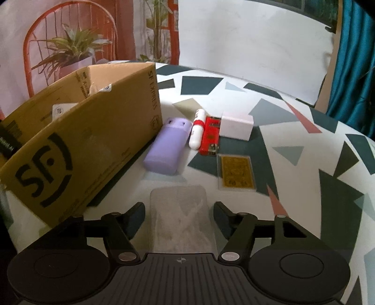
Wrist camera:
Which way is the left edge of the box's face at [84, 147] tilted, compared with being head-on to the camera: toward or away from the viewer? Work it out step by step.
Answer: Normal (right, down, forward): x=0.89, y=0.31, z=-0.34
Result: toward the viewer
